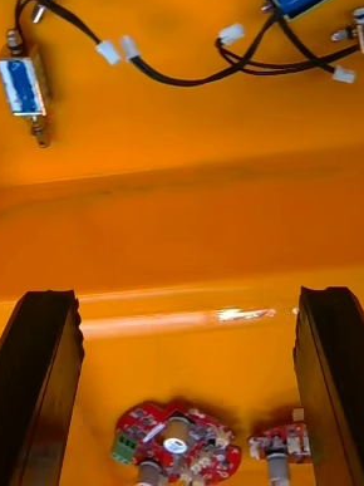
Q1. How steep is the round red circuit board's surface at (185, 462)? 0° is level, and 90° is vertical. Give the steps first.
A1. Normal (right, down, forward): (-0.19, 0.64, -0.74)
Up: (-0.04, 0.73, -0.68)
Result: 10°

